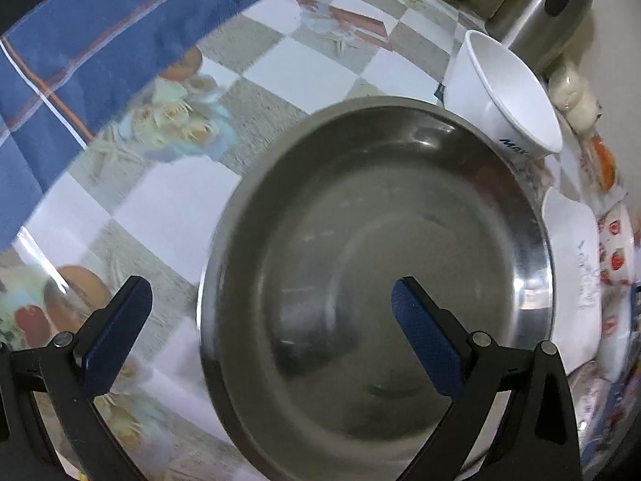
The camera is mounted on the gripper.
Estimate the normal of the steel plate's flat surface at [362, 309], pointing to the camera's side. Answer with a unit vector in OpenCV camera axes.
[0.28, -0.20, -0.94]
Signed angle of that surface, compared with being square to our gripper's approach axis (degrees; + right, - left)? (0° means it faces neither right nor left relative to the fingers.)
7
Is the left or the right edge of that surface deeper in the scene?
the right edge
